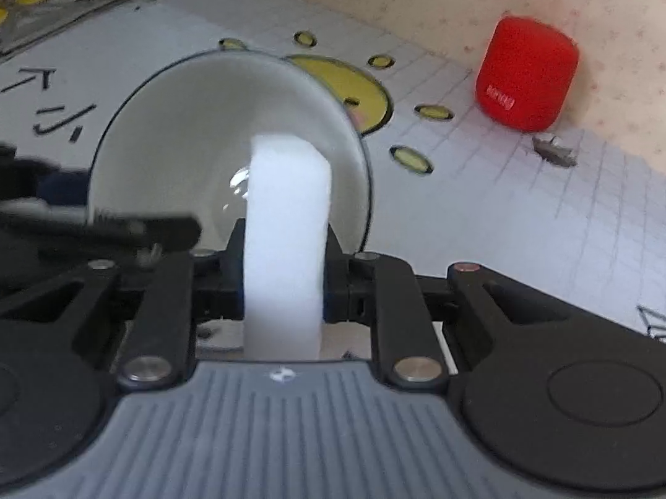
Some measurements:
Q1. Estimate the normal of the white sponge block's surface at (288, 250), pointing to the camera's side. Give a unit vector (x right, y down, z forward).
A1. [0.13, 0.16, -0.98]

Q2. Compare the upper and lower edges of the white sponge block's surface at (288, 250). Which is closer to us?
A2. Upper.

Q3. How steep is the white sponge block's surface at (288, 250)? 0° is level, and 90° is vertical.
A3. 48°.

